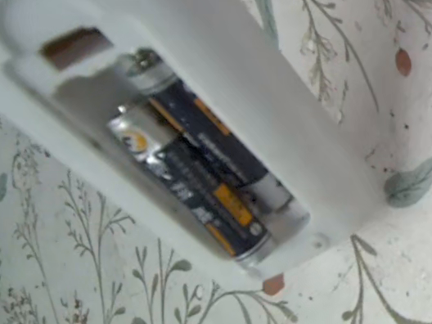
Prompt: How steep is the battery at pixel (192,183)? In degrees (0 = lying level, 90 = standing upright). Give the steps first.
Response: Ends: lower (259,250); upper (117,108)
Axis, upper to lower (right, down, forward): (0.59, 0.71, 0.37)
Up: (-0.86, -0.05, -0.51)
Result: 47 degrees

